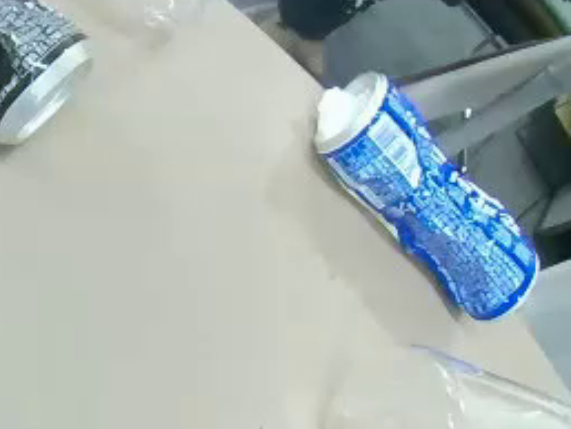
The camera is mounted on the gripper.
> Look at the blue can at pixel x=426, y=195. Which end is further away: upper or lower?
the lower end
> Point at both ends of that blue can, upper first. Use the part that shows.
x=326, y=93 and x=516, y=305
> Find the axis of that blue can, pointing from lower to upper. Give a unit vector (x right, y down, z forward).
[-0.71, -0.64, -0.29]
